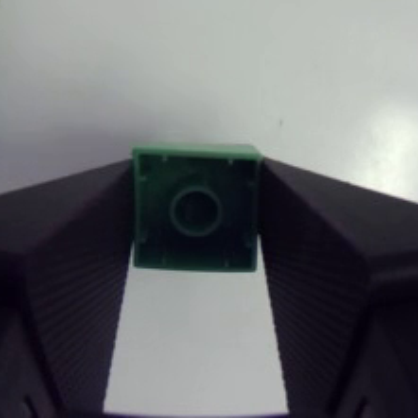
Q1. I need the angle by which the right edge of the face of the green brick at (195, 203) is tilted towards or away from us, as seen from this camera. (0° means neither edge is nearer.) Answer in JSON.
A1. {"direction": "towards", "degrees": 2}

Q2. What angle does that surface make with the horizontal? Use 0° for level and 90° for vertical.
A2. 14°.

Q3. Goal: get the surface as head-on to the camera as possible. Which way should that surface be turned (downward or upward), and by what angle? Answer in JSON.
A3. {"turn": "up", "degrees": 24}

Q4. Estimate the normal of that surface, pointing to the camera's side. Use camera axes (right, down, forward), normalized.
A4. (0.00, 0.41, -0.91)

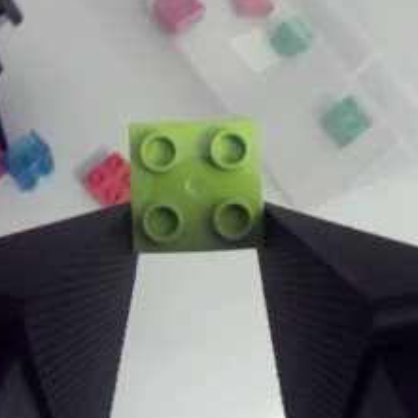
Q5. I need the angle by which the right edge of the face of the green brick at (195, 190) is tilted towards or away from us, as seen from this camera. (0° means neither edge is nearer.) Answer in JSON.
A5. {"direction": "towards", "degrees": 3}

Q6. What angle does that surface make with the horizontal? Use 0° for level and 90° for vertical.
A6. 25°.

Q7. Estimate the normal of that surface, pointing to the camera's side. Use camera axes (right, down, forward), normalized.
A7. (-0.02, 0.10, -0.99)

